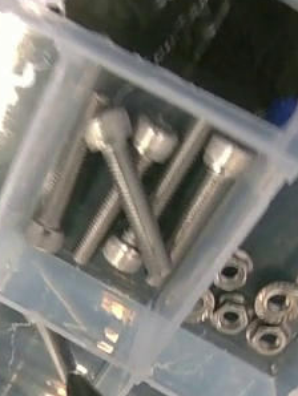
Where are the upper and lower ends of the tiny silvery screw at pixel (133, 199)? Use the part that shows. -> (100, 113) and (165, 282)
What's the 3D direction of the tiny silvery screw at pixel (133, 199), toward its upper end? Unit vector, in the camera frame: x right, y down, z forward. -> x=-0.36, y=-0.90, z=-0.24
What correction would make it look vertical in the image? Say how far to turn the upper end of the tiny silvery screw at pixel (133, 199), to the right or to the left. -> turn it 21 degrees right
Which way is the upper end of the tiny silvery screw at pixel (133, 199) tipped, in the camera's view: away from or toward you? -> toward
